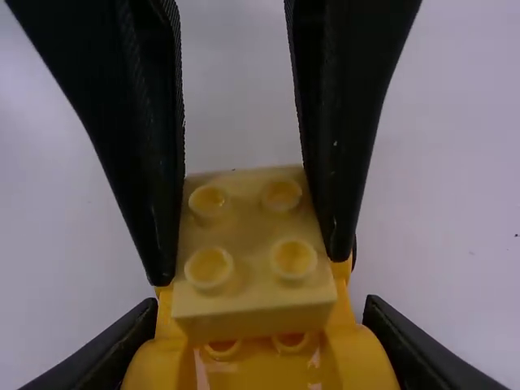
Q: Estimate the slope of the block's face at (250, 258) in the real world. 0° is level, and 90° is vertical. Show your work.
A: Normal (right, down, forward): (-0.03, -0.44, -0.90)
Up: (0.03, -0.61, -0.80)
Result: 12°
